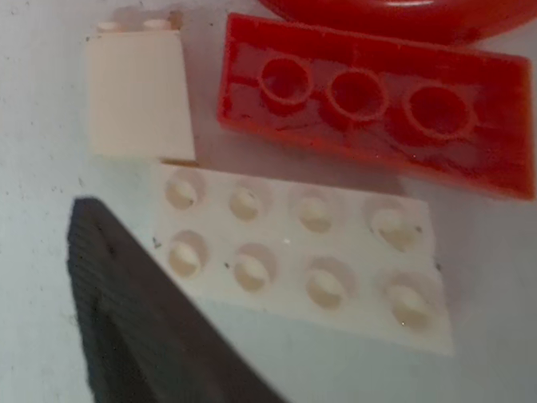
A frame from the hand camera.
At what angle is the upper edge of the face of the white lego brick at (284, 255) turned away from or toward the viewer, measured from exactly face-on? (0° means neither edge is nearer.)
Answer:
3° toward the viewer
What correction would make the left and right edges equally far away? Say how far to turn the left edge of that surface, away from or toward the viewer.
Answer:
0°
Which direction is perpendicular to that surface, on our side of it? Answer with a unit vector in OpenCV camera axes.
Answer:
(-0.01, -0.01, -1.00)
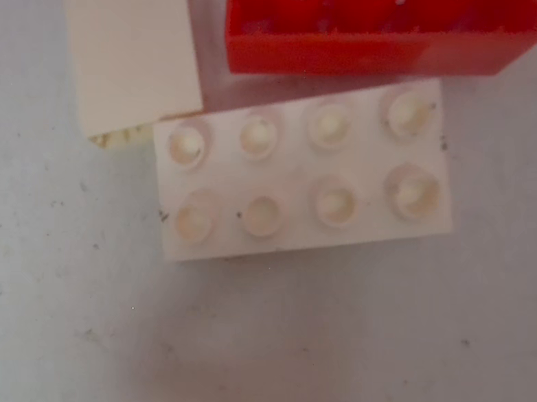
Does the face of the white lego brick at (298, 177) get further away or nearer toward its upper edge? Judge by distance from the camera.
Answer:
further away
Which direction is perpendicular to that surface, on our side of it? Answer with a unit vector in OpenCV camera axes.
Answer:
(0.01, -0.10, -1.00)
